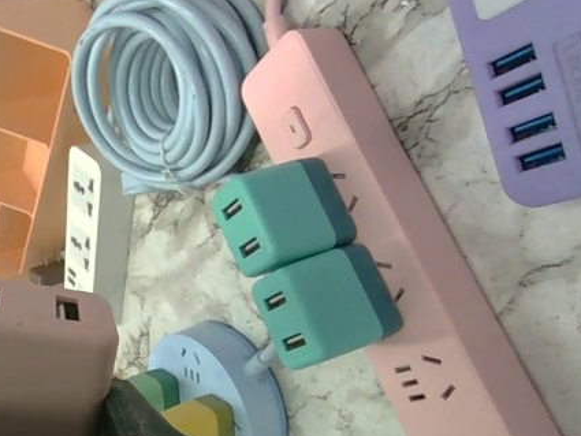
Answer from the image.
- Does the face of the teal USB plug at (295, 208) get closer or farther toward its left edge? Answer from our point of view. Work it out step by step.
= Normal (right, down, forward): x=0.58, y=-0.40, z=-0.71
Result: closer
